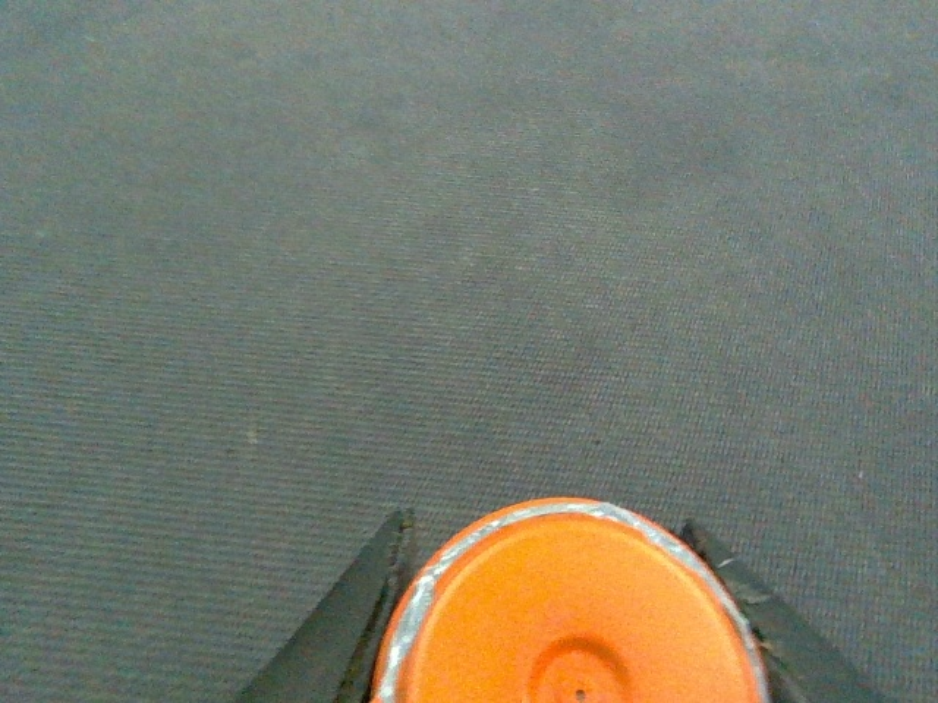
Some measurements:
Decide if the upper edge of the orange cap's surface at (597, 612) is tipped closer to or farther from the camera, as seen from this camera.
farther from the camera
